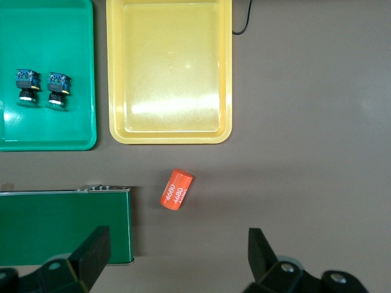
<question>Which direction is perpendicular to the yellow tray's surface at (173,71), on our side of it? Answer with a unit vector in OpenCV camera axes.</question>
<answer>[-0.01, 0.07, -1.00]</answer>
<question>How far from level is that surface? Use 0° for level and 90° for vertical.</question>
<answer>1 degree</answer>
